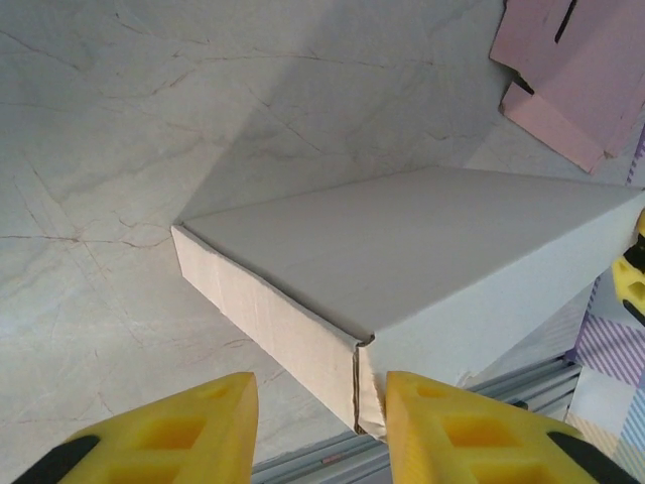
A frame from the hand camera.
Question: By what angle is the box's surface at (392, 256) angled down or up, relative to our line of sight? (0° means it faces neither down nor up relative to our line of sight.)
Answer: up by 67 degrees

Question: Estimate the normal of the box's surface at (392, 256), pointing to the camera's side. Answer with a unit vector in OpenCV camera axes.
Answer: [-0.04, -0.93, -0.36]

